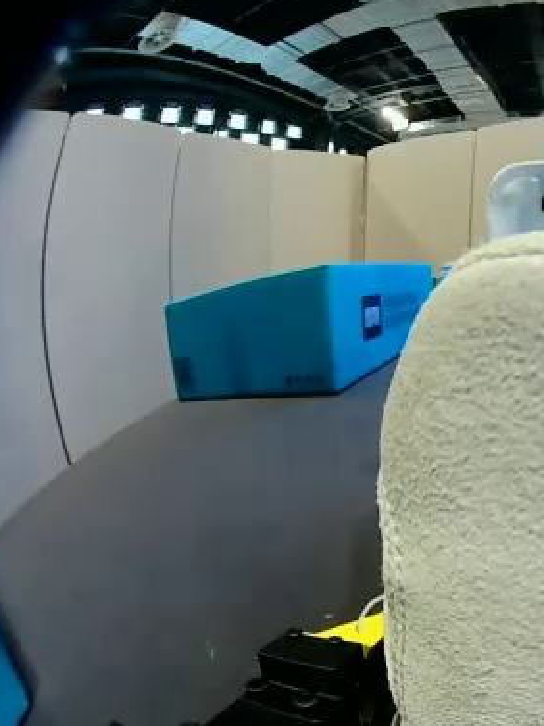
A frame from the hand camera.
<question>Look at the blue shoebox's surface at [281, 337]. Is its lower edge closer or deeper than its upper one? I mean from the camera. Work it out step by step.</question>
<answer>Normal (right, down, forward): x=-0.60, y=0.27, z=-0.76
Result: Deeper.</answer>
